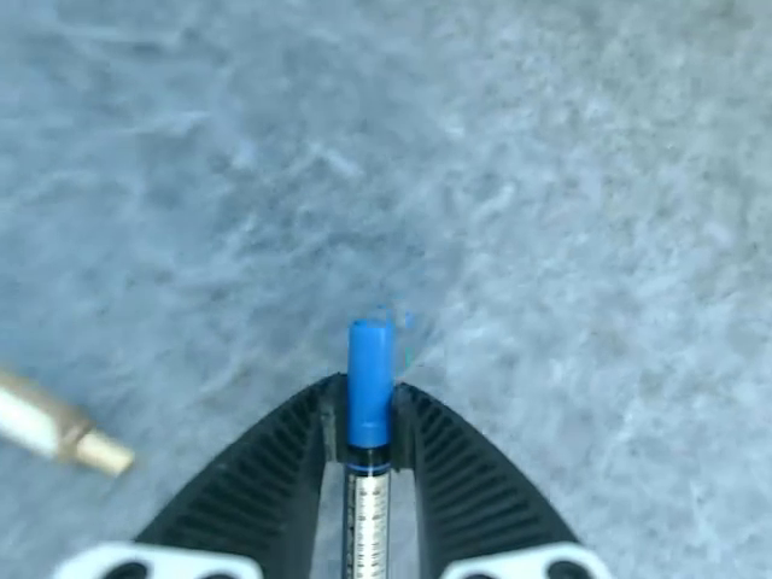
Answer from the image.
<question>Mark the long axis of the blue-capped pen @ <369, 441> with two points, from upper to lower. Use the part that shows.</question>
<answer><373, 320> and <365, 578></answer>
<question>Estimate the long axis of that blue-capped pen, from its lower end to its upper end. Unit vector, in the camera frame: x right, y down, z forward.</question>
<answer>[0.03, -1.00, 0.04]</answer>
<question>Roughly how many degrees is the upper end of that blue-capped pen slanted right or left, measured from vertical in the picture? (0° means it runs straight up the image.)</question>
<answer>2° right</answer>
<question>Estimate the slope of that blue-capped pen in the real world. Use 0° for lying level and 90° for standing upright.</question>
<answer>13°</answer>
